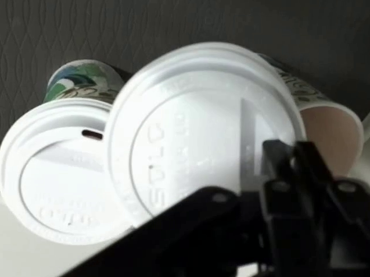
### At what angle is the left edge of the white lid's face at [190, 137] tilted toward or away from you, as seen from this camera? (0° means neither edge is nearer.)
4 degrees away from me.

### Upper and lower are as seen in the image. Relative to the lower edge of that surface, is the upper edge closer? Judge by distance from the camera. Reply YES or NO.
YES

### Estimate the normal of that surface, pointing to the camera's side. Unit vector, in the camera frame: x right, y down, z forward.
[-0.08, 0.31, -0.95]

